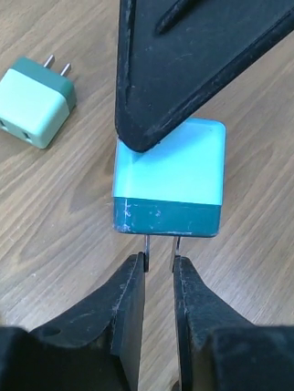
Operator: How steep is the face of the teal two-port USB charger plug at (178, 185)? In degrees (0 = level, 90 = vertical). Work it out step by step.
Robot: Normal (right, down, forward): x=0.20, y=-0.06, z=-0.98
Up: x=0.09, y=-0.32, z=-0.94
Result: 16 deg
